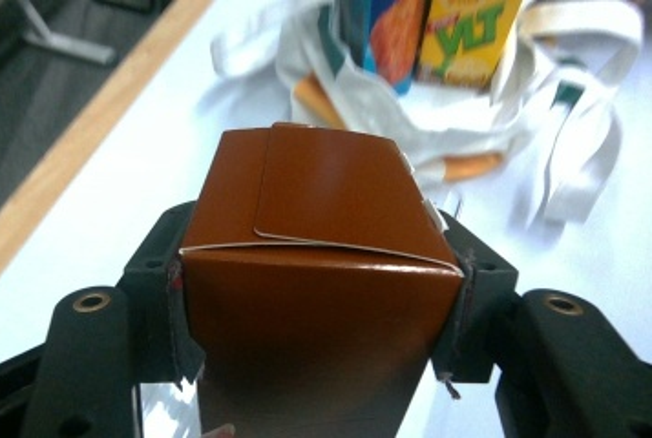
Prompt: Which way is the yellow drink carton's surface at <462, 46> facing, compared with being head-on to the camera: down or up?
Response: down

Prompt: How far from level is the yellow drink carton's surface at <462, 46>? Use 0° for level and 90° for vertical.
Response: 88°

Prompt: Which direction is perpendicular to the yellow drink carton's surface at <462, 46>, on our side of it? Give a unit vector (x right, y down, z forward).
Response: [-0.26, 0.83, -0.49]

